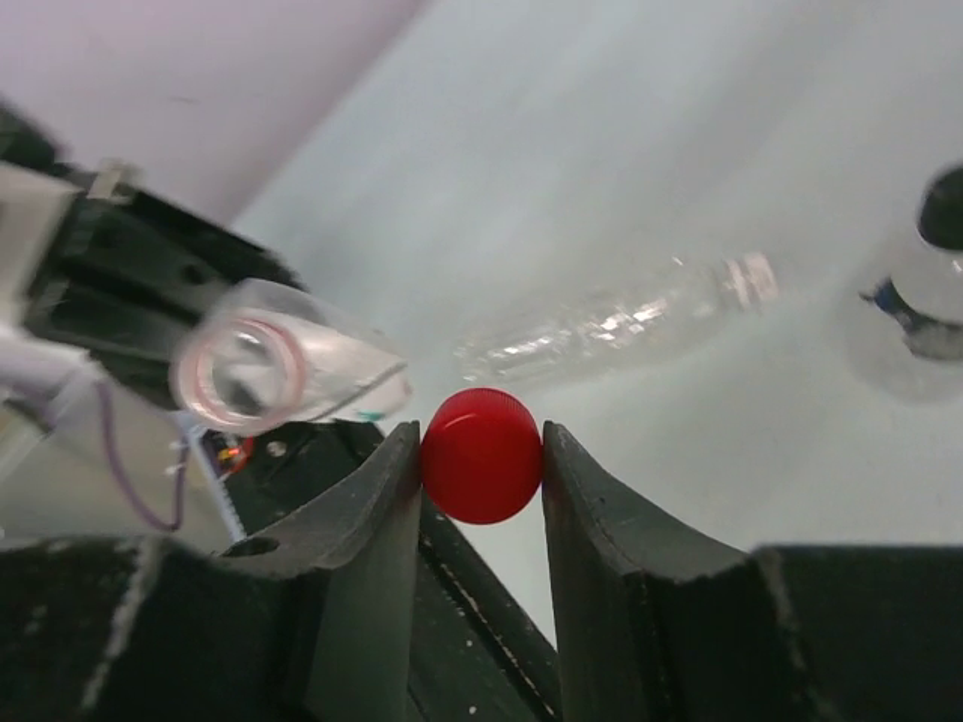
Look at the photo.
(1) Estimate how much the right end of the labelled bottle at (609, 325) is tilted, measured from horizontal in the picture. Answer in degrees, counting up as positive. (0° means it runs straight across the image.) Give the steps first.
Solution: Ends: right (775, 280); left (459, 366)
Result: 15
